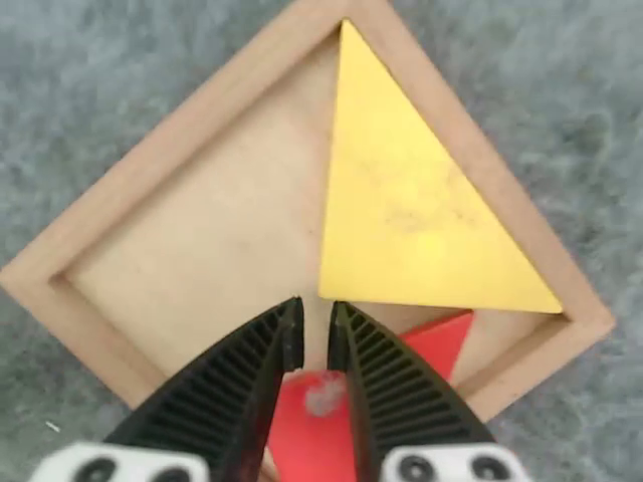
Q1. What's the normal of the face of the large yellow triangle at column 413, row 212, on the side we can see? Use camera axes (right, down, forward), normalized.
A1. (0.01, 0.23, -0.97)

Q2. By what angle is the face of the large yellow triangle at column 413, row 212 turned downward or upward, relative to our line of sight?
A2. downward by 10°

